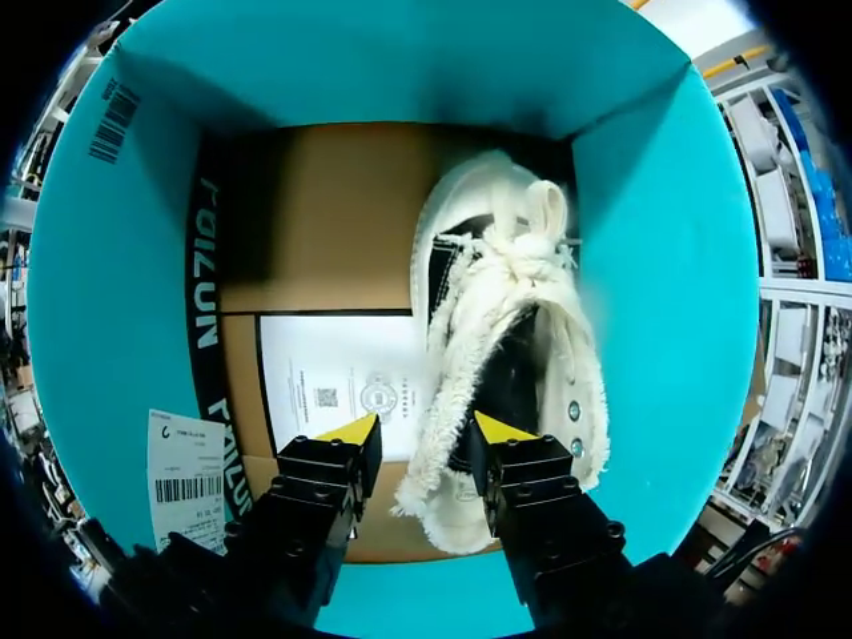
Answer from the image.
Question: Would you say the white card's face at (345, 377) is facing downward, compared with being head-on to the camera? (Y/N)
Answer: Y

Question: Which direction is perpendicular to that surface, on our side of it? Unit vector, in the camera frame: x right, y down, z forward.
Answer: [0.13, 0.10, -0.99]

